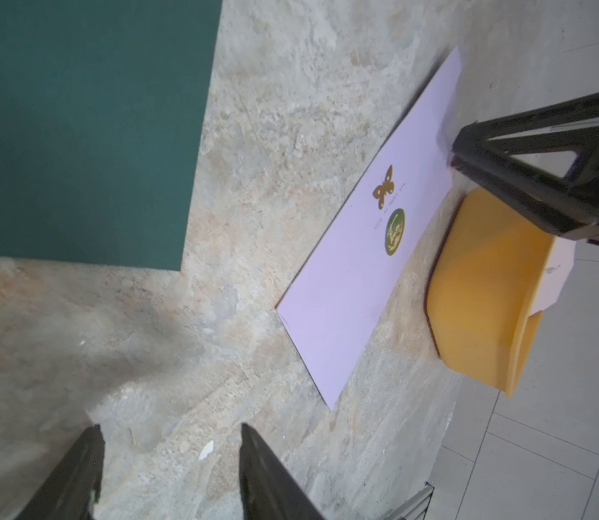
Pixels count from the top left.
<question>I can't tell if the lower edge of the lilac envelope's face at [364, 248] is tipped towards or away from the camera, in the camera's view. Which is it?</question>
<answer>Away.</answer>
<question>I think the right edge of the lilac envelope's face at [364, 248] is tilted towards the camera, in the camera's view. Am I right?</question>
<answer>No.</answer>
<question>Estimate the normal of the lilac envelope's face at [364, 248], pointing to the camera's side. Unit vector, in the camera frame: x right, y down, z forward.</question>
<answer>x=0.84, y=0.20, z=-0.51</answer>
